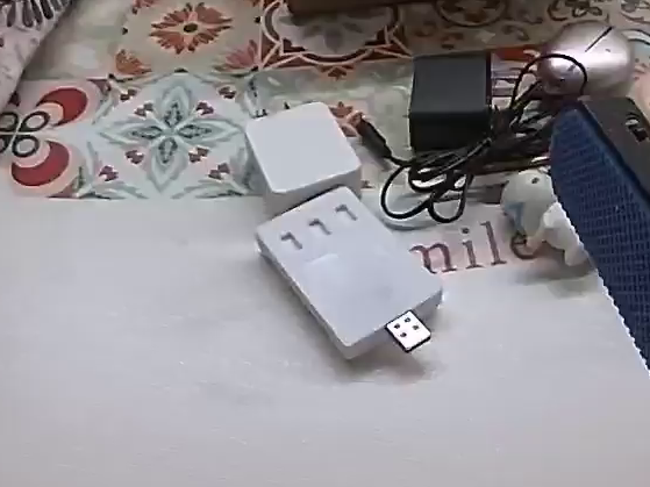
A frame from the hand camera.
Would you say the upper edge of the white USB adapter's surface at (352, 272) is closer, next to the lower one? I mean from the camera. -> Nope
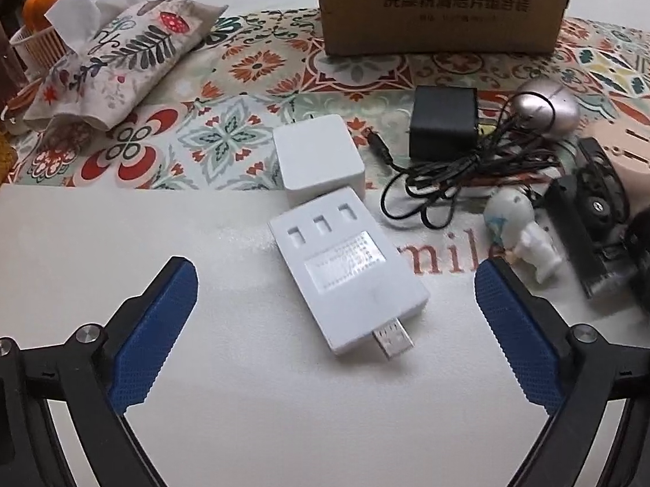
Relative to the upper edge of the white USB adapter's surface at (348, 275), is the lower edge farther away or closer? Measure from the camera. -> Closer
